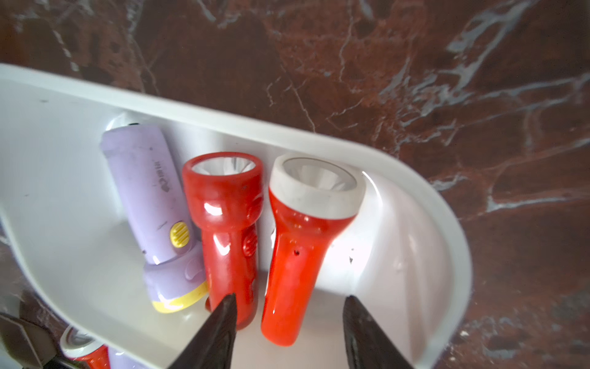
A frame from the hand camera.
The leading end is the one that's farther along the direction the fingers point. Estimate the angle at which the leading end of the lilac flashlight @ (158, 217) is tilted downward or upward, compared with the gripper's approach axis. 72 deg upward
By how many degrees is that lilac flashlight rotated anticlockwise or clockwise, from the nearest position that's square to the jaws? 13 deg anticlockwise
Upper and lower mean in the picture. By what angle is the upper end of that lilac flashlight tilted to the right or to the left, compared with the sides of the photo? 16 deg to the left
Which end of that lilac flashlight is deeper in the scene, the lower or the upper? the lower end
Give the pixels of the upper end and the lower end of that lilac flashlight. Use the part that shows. (131, 124) and (185, 308)
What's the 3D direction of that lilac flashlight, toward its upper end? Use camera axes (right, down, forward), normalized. [-0.20, -0.97, -0.15]
